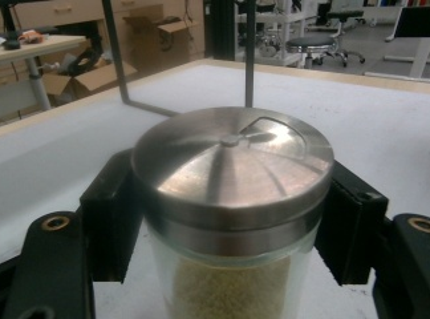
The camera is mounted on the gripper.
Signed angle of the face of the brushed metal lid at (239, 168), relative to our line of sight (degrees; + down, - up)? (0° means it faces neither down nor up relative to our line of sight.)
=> -52
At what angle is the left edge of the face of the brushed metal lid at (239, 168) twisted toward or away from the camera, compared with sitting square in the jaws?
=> Away by 4 degrees
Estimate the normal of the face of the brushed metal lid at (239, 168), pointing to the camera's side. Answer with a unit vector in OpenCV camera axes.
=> [-0.02, -0.81, -0.59]
